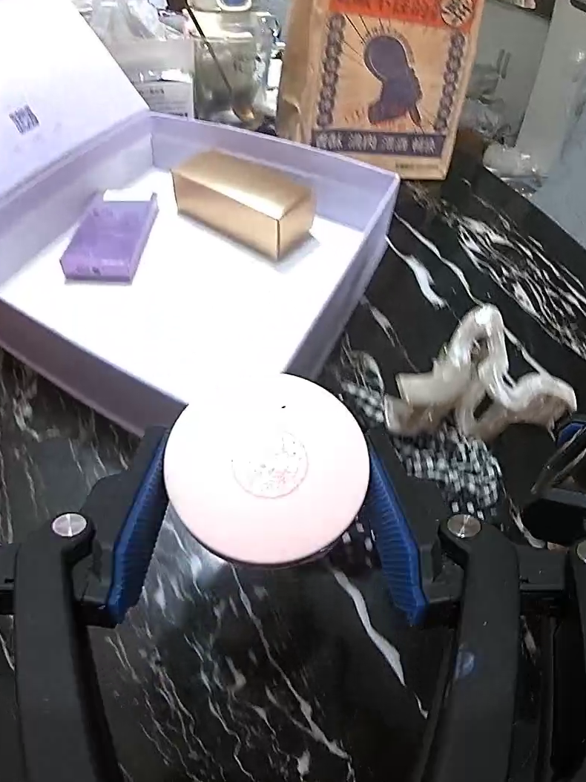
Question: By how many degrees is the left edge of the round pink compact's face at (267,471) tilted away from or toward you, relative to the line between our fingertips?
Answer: 1 deg toward me.

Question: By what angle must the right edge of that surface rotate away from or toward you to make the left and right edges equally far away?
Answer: Turn it 2 deg toward me.

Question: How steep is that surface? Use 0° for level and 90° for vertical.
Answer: 6 deg.

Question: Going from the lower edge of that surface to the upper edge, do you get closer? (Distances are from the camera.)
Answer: No.

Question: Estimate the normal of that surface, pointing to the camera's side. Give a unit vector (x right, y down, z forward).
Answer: (0.08, -0.46, -0.88)

